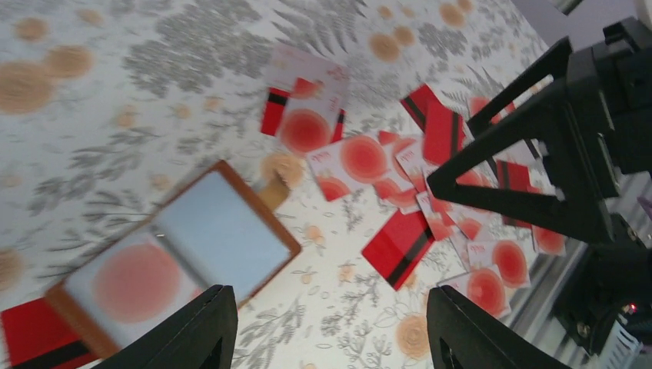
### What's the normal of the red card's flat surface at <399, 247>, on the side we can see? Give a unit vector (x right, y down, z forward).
[0.34, -0.28, -0.90]

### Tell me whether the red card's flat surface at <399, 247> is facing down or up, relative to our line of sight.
Up

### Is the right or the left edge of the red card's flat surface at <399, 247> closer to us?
Left

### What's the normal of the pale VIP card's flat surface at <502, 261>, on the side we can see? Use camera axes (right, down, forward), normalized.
[0.34, -0.27, -0.90]

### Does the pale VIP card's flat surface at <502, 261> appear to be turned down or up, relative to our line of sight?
Up

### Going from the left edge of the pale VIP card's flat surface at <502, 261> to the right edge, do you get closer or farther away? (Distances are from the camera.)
Farther away

